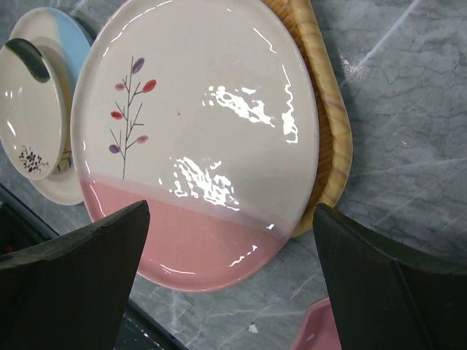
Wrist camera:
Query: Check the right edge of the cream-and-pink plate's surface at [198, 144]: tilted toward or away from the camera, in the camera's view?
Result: Toward
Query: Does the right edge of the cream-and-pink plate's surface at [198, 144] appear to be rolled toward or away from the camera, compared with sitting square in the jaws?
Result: Toward
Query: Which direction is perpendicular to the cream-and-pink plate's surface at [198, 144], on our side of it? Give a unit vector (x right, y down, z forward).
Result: (-0.50, 0.10, -0.86)
